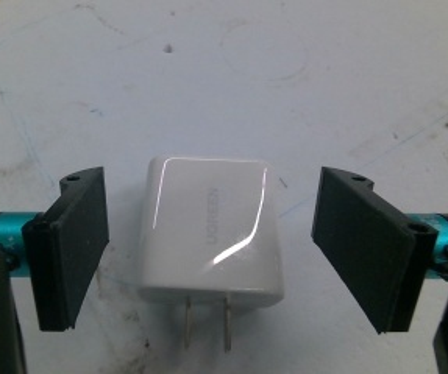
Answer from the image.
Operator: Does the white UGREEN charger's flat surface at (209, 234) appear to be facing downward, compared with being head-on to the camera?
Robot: No
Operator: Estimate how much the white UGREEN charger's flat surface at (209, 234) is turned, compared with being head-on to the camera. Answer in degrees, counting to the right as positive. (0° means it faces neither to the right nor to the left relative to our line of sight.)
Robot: 7
